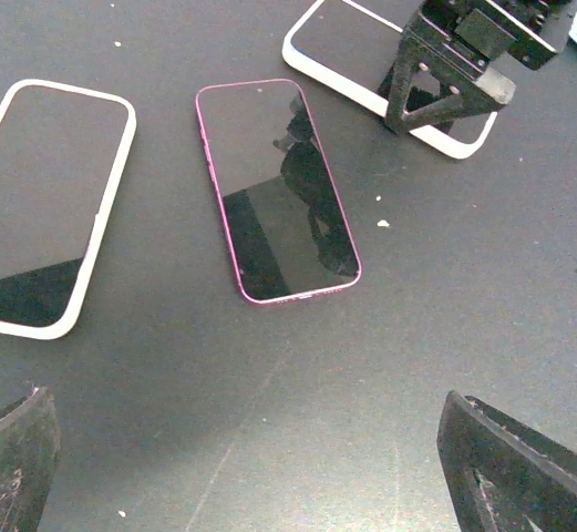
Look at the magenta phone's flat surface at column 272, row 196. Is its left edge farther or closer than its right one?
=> Closer
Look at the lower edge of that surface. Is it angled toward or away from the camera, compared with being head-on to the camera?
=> Toward
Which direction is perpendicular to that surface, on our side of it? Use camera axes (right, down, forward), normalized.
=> x=0.21, y=-0.35, z=-0.91
